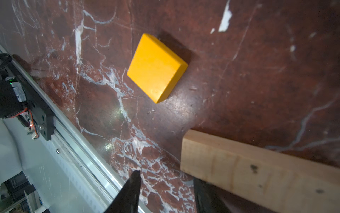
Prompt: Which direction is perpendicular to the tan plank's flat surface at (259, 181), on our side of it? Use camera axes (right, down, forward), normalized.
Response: [-0.43, 0.18, -0.89]

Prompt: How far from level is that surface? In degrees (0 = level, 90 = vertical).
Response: 4°.

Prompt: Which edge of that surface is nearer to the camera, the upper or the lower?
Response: Upper.

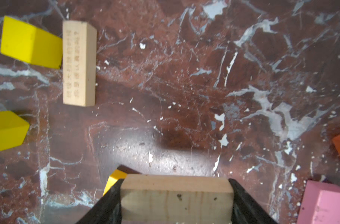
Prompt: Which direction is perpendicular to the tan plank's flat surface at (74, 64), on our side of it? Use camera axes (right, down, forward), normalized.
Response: [-0.12, 0.11, -0.99]

